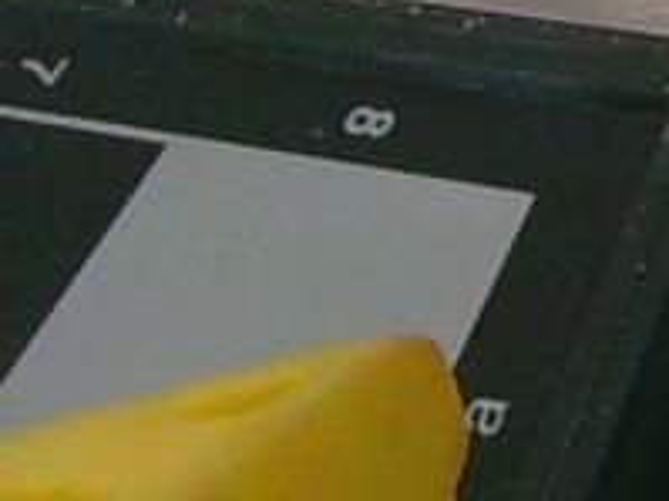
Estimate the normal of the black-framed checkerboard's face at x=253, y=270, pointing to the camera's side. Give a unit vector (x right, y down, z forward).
x=-0.46, y=-0.42, z=-0.78

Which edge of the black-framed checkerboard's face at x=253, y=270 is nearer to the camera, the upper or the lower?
lower

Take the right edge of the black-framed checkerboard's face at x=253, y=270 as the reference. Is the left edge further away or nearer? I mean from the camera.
further away

